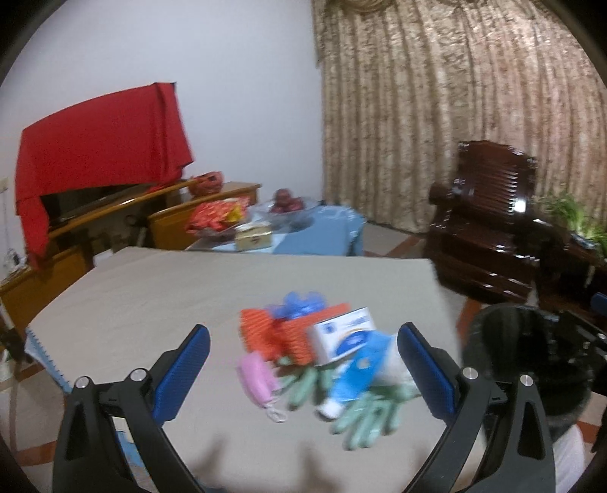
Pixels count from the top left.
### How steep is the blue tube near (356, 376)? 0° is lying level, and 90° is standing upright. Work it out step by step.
Ends: upper (384, 333); lower (325, 416)
Axis, lower to upper (right, down, forward): [0.58, -0.76, 0.29]
Up: [-0.06, -0.91, -0.40]
Result: 33 degrees

